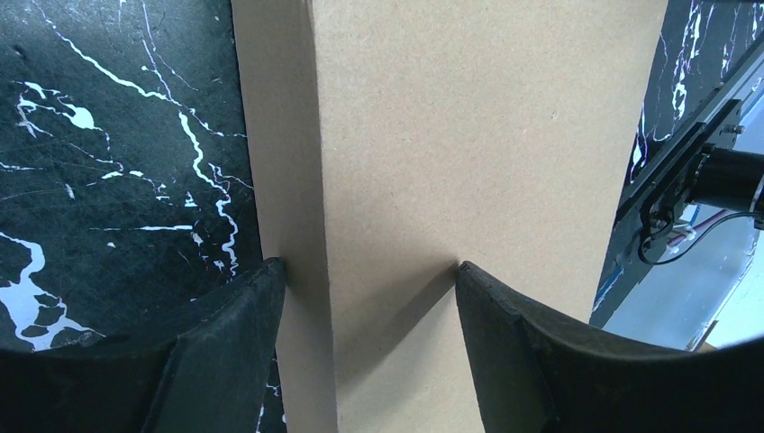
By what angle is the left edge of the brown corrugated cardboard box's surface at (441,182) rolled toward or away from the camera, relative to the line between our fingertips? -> 33° toward
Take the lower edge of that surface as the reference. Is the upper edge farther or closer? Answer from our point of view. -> closer
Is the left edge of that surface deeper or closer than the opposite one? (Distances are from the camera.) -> closer
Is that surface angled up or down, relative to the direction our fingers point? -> up
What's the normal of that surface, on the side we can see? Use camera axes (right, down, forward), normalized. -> x=0.57, y=0.30, z=-0.77
